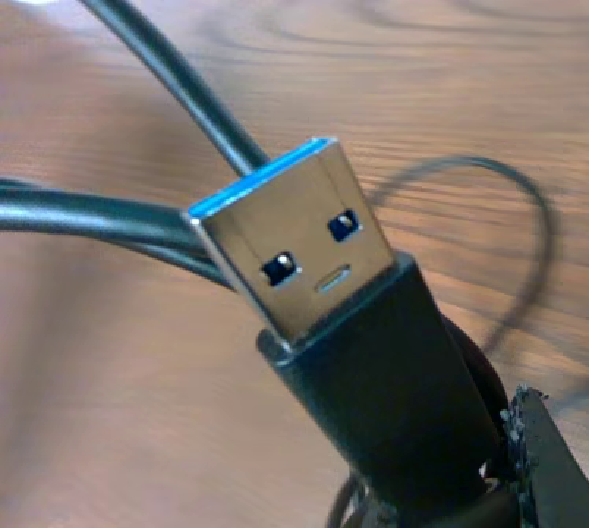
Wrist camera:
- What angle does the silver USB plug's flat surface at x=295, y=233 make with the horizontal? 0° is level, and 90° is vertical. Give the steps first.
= Normal (right, down, forward): [0.20, 0.19, -0.96]
Up: [-0.64, -0.36, -0.67]
Result: 63 degrees
